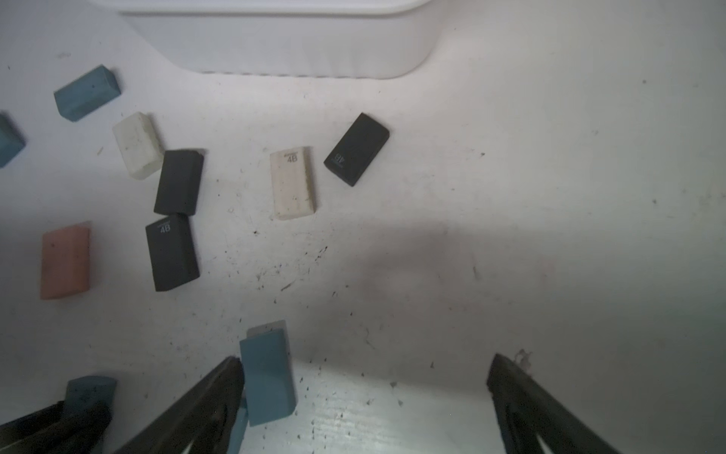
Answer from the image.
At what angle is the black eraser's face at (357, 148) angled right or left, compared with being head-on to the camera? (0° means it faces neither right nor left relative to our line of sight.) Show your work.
Normal (right, down, forward): x=-0.03, y=-0.19, z=-0.98
Result: left by 3 degrees
